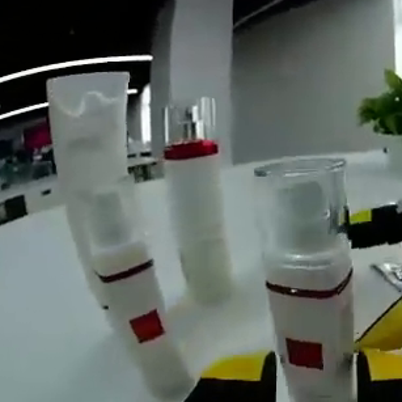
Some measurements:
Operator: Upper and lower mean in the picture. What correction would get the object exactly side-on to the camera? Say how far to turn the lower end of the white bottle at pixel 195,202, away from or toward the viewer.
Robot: turn it 11 degrees toward the viewer
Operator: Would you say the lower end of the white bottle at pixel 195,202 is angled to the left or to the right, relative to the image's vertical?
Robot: right
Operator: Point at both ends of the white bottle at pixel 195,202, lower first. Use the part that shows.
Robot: 215,303 and 185,100
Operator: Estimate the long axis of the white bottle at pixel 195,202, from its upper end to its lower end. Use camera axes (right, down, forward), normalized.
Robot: [0.15, 0.98, 0.16]
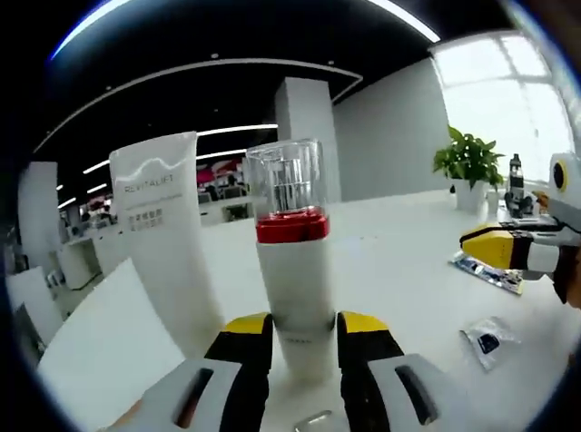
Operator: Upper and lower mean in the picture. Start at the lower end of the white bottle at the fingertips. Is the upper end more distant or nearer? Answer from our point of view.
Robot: nearer
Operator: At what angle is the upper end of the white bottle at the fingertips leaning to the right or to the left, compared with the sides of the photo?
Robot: 7 degrees left
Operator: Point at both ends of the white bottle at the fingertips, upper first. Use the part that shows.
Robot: 284,141 and 311,381
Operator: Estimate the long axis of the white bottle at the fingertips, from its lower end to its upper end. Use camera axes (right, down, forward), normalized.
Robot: [-0.11, -0.98, -0.13]
